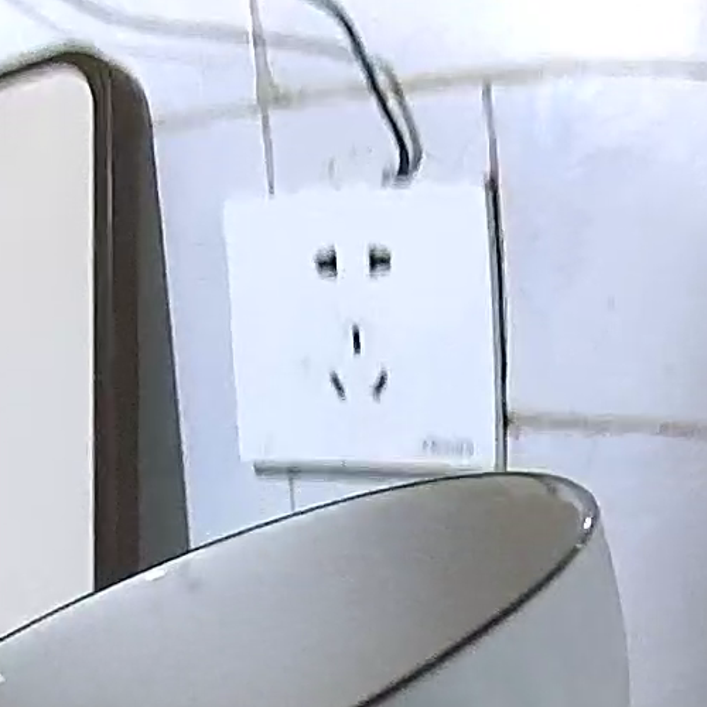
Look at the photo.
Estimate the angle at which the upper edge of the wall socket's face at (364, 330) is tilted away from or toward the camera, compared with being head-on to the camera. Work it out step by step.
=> Normal (right, down, forward): (-0.40, -0.03, -0.92)
Result: away by 3°
